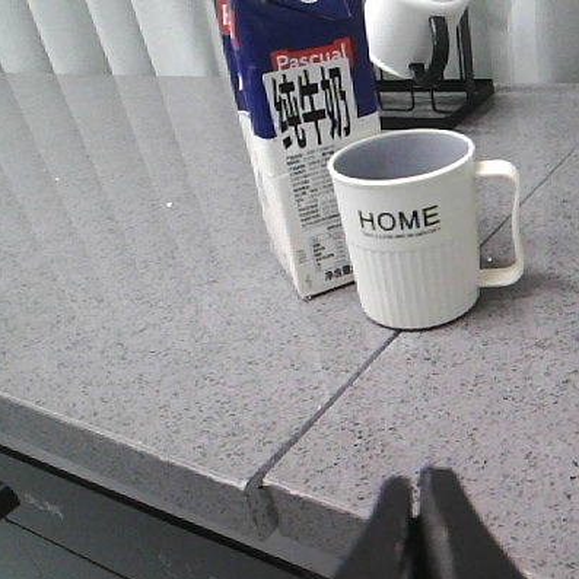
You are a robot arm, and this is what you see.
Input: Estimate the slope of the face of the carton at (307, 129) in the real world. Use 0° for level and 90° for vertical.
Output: 89°
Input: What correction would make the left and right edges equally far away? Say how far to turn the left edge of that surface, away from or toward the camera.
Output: Turn it away from the camera by 19°
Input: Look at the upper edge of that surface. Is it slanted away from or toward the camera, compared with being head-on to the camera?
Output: Toward the camera
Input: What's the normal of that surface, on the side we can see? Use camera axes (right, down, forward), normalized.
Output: x=0.30, y=0.42, z=-0.86
